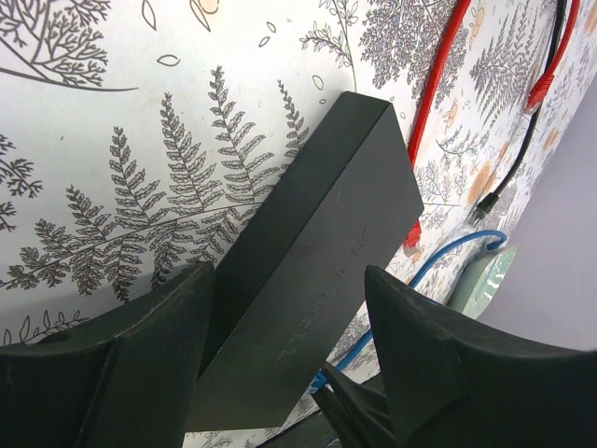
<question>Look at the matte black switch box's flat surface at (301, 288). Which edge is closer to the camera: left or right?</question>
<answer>the left edge</answer>
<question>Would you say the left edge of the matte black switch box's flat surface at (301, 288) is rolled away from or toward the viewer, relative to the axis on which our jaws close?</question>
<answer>toward the viewer</answer>
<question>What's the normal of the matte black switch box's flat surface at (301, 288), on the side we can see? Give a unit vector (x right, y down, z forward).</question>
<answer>[0.70, 0.40, -0.60]</answer>
